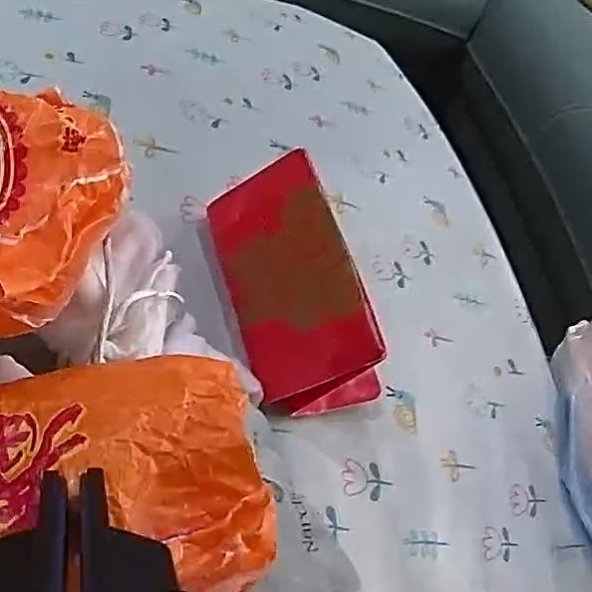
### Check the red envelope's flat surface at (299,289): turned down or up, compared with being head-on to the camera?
up

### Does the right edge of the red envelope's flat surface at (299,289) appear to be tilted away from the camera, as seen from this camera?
no

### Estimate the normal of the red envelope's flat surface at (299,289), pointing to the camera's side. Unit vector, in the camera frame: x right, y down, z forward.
(-0.50, -0.19, -0.84)

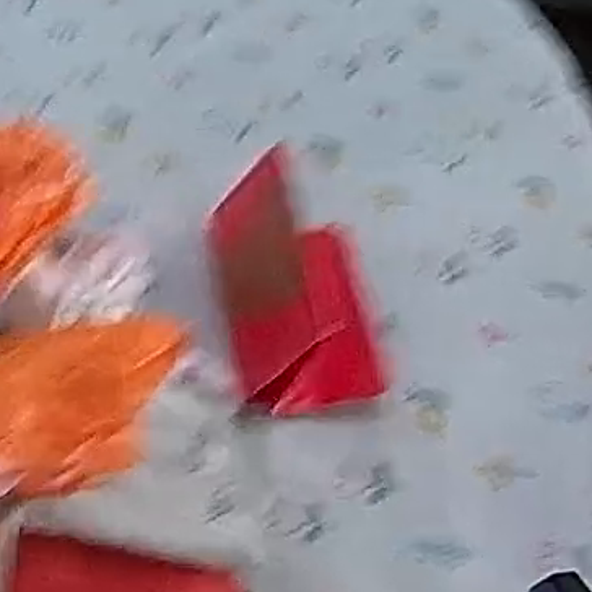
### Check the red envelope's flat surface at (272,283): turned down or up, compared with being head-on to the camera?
up

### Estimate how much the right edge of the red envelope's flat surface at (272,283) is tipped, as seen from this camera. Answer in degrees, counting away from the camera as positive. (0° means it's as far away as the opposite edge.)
-57

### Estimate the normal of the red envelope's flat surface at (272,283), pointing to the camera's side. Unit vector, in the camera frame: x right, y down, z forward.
(-0.80, -0.21, -0.56)

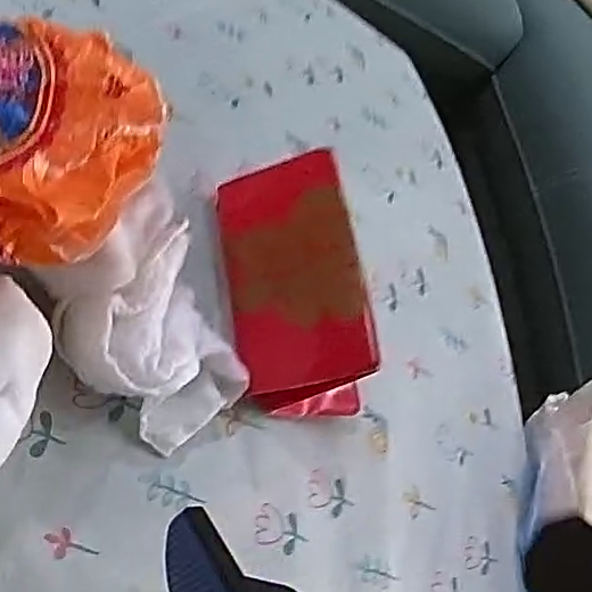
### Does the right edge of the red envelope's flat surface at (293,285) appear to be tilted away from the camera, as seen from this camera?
no

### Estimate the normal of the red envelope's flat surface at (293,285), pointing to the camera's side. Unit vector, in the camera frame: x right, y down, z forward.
(-0.40, -0.30, -0.87)

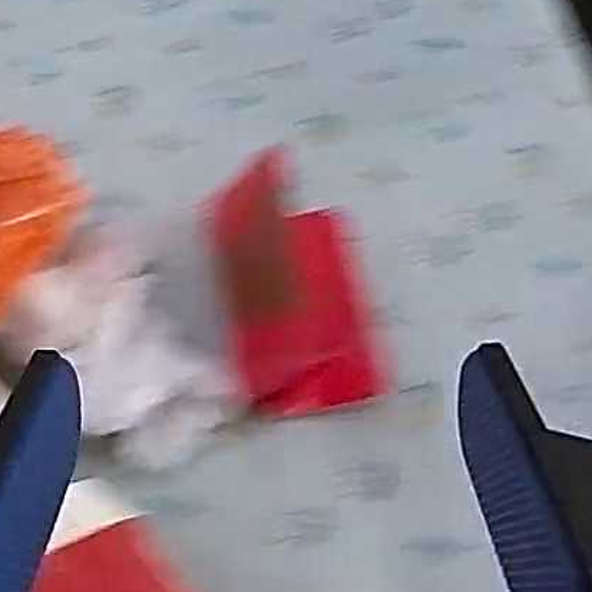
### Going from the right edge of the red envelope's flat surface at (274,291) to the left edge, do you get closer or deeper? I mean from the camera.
deeper

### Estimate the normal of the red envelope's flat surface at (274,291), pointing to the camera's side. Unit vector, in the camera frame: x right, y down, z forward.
(-0.81, -0.09, -0.58)

